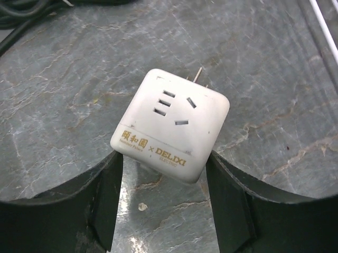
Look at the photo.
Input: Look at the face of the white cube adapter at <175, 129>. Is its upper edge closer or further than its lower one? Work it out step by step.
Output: Normal (right, down, forward): x=-0.01, y=-0.22, z=-0.98
Result: further
